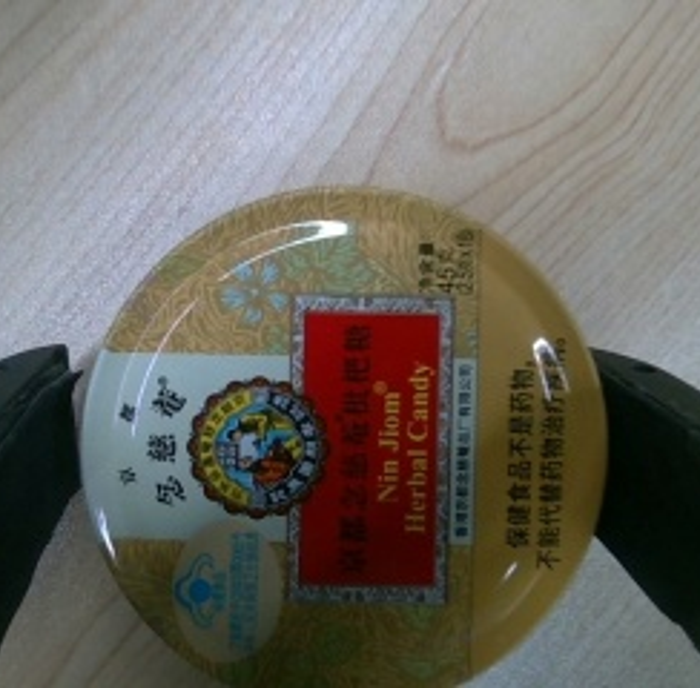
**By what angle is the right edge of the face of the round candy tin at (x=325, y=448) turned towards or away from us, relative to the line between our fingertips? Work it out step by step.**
Normal (right, down, forward): [0.15, 0.00, -0.99]
Line between the fingertips: [0.99, 0.00, 0.16]
Result: Towards by 1 deg.

